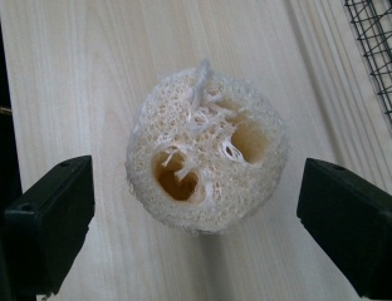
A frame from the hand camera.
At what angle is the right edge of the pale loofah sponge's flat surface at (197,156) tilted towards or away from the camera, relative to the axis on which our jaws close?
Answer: 0 degrees
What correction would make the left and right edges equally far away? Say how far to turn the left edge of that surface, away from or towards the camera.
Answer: turn it away from the camera by 6 degrees
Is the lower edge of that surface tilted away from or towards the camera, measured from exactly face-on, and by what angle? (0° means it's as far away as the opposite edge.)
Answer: away from the camera by 3 degrees
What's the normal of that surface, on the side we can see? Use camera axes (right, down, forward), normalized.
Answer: x=0.10, y=0.04, z=-0.99
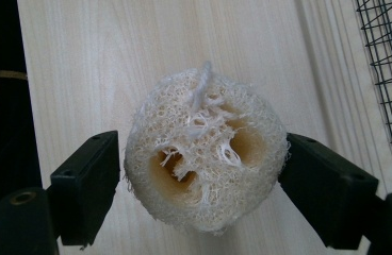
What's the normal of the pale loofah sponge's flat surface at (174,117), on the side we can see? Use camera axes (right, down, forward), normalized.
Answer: x=0.06, y=0.14, z=-0.99
